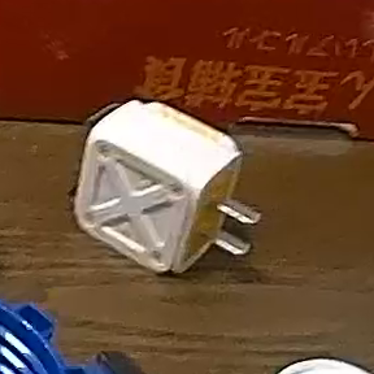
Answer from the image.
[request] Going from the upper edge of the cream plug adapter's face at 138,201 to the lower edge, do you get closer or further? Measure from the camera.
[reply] further
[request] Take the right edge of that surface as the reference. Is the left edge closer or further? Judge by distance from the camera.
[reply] further
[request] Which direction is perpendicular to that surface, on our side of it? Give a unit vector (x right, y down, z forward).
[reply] (-0.49, 0.40, -0.78)
